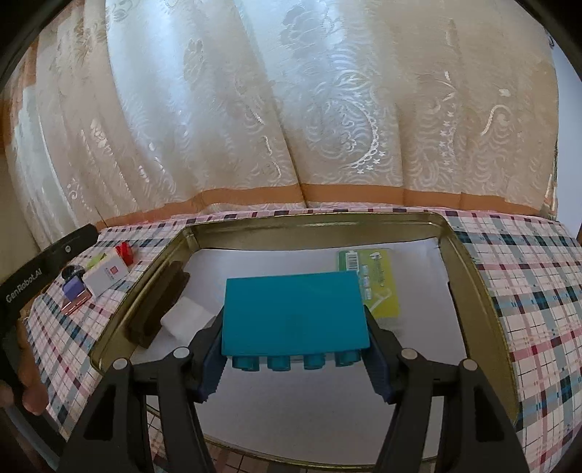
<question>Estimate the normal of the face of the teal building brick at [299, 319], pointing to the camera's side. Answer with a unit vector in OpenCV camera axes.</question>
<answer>x=-0.02, y=-0.63, z=-0.78</answer>
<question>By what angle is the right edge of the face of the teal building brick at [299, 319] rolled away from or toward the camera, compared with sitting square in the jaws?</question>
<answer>1° toward the camera</answer>
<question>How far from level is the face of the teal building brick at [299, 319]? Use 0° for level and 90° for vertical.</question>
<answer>17°</answer>
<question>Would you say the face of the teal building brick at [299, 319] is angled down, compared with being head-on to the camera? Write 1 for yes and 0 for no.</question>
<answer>0</answer>
